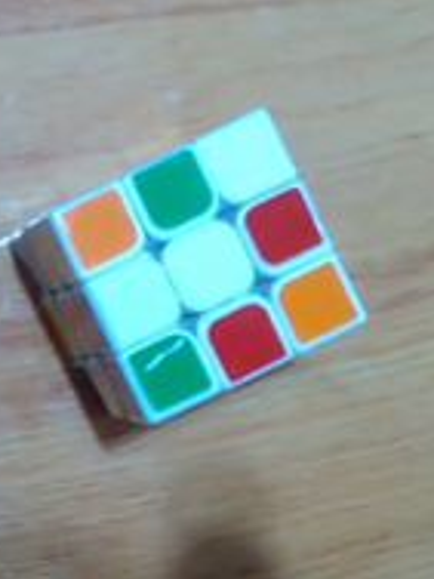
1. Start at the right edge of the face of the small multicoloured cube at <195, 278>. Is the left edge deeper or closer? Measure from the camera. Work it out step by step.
Normal (right, down, forward): [0.26, -0.04, -0.96]
Result: Closer.
